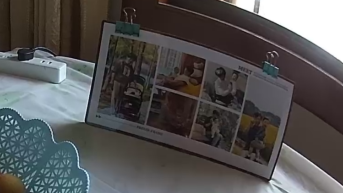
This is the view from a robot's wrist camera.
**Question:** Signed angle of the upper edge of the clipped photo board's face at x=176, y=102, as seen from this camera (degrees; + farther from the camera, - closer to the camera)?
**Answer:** -3

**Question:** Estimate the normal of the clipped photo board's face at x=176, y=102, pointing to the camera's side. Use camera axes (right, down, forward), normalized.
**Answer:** x=0.12, y=0.04, z=-0.99

